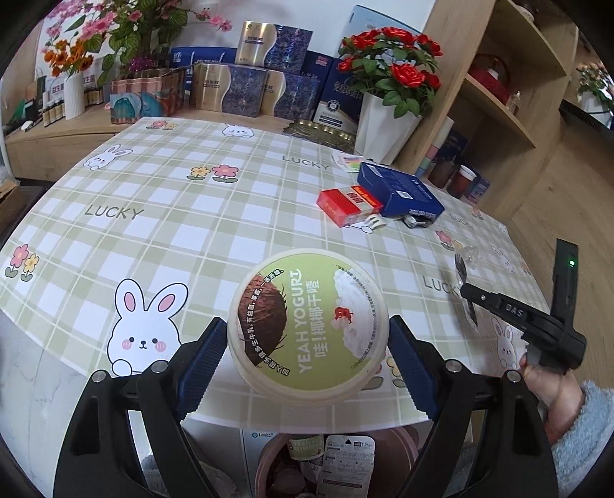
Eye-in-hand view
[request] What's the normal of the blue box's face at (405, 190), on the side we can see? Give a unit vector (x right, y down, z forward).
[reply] [0.27, -0.66, -0.70]
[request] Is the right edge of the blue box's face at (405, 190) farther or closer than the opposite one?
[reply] Farther.
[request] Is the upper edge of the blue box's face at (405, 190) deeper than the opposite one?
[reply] Yes.
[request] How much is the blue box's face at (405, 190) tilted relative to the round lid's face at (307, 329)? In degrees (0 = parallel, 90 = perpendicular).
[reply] 14 degrees.
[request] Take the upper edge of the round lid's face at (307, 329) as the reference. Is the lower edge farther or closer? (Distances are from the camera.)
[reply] Closer.
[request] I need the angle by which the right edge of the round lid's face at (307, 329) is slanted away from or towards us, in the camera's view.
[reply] 6 degrees away from us.
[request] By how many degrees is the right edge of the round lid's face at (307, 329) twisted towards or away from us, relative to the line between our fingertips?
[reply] 4 degrees away from us.
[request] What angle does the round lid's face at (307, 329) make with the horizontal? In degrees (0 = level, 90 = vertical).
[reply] 15 degrees.
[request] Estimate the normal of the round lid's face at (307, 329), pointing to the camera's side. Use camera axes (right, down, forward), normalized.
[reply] [0.09, -0.55, -0.83]
